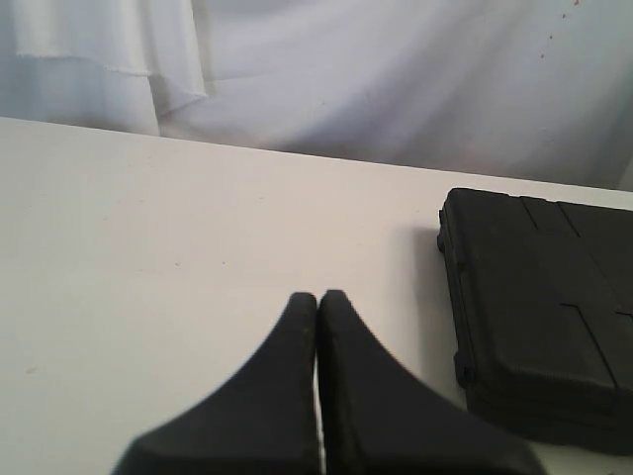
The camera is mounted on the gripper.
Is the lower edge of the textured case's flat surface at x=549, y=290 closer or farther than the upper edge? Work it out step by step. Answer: Normal (right, down, forward): x=0.07, y=-0.84, z=-0.53
Result: closer
